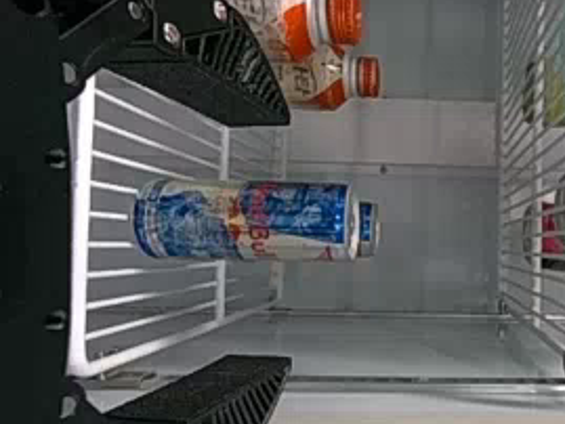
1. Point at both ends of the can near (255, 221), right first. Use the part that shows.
(359, 226) and (133, 216)
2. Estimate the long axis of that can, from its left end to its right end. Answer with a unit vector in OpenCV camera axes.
x=0.95, y=0.04, z=-0.31
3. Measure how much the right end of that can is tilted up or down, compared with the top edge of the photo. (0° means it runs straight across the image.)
2 degrees down
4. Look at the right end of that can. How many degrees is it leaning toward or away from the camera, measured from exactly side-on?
22 degrees toward
